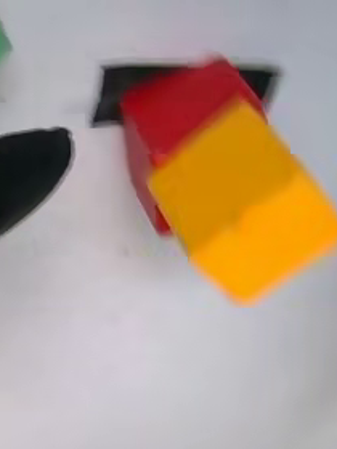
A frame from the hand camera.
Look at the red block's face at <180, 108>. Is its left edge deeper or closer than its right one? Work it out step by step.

Normal (right, down, forward): x=-0.14, y=-0.70, z=-0.70
Result: Deeper

